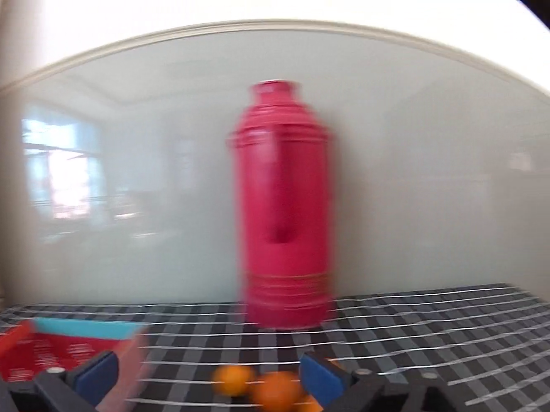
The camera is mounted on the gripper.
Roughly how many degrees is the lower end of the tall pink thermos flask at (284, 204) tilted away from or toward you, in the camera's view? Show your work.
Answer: Ends: lower (285, 330); upper (275, 80)
Axis, upper to lower (right, down, forward): [0.03, 1.00, 0.07]
Result: Away by 4 deg
